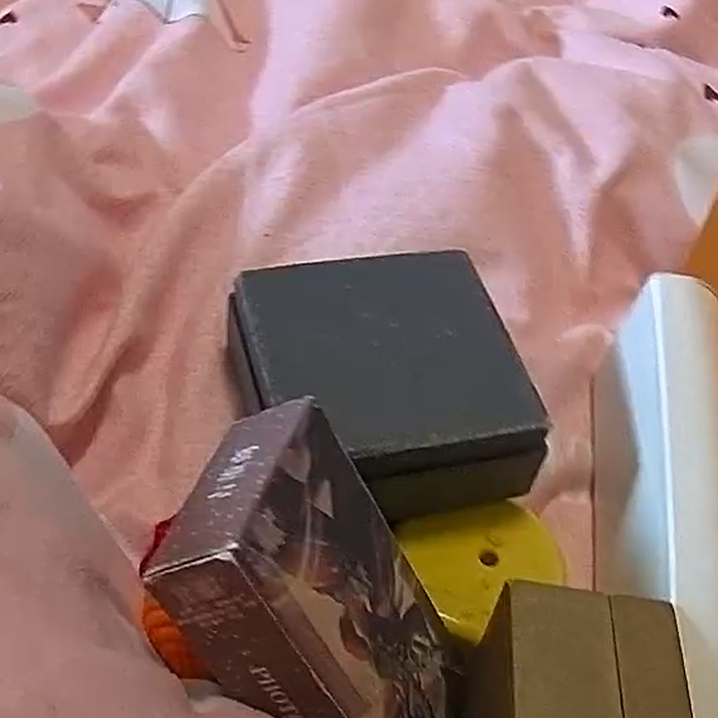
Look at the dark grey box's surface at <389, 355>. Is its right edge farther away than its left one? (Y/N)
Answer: Y
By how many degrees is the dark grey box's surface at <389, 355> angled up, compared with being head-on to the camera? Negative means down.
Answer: 43
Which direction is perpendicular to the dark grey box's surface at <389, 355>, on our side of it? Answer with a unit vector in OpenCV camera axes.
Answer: (0.10, -0.67, -0.73)
